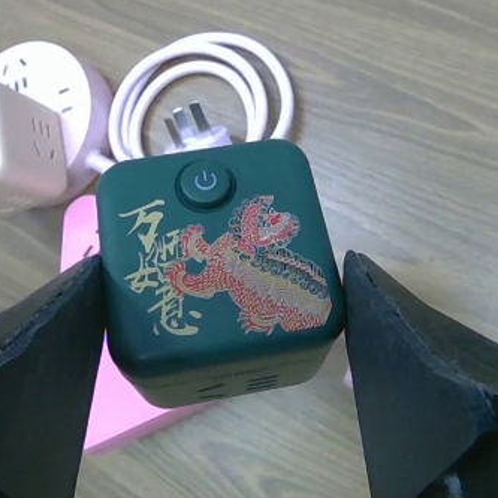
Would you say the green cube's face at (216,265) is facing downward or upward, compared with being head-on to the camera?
up
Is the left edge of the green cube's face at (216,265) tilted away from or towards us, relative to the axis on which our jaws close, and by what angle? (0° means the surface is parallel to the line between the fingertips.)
towards by 3°
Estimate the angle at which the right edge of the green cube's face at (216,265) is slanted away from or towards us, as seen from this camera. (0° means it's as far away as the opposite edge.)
0°
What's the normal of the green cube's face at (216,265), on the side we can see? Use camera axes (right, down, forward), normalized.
x=0.04, y=-0.36, z=-0.93
